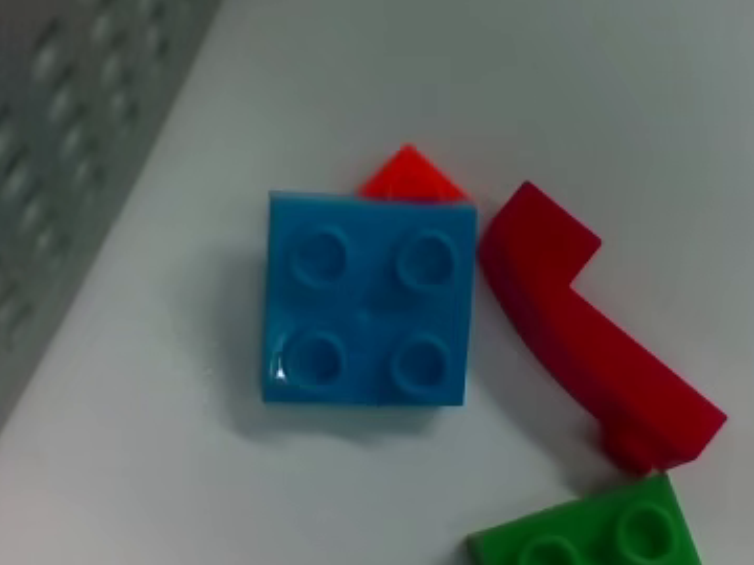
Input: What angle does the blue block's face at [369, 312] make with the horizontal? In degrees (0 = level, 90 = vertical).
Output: 19°
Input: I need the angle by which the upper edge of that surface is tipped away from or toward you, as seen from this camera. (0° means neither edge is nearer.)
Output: Toward by 6°
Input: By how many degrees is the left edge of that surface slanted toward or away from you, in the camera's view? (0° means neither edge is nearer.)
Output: Toward by 6°
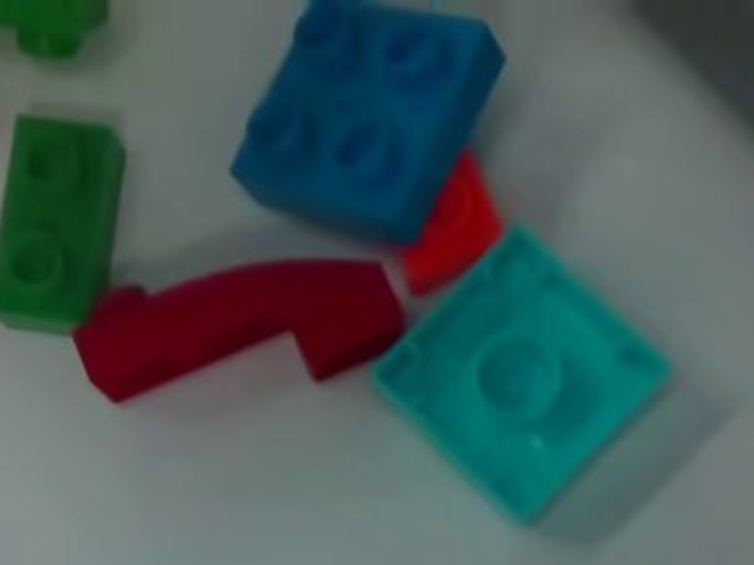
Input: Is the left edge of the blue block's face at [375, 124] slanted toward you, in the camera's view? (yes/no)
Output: No
